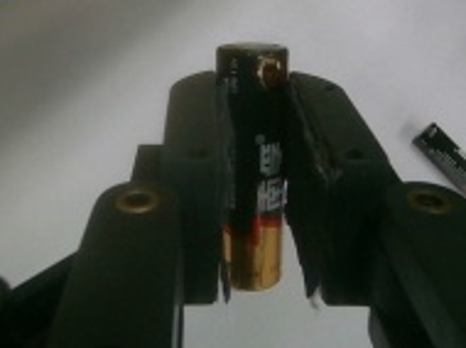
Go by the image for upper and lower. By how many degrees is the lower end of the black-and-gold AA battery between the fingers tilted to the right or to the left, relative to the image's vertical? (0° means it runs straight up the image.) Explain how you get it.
Ends: lower <257, 288>; upper <254, 44>
Result: to the right by 1 deg
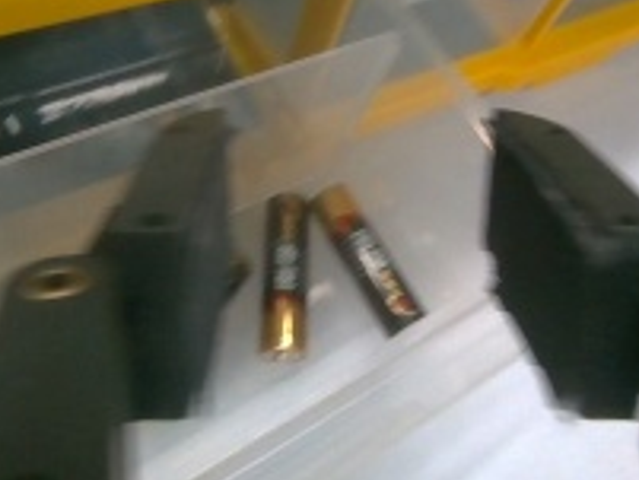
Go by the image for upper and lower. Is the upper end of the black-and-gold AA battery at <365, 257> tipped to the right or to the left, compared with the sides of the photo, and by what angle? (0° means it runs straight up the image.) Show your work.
Ends: upper <325, 192>; lower <407, 326>
Result: to the left by 32 deg
